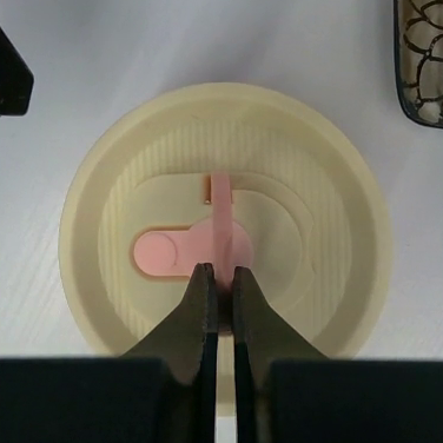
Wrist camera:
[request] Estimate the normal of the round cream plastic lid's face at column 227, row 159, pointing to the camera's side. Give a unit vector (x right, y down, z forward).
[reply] (-0.13, 0.03, -0.99)
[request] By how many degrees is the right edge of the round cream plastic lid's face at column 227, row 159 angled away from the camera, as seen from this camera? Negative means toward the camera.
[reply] -6
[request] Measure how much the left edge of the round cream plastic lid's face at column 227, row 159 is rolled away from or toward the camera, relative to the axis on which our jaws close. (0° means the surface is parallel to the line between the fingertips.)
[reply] 6 deg away from the camera
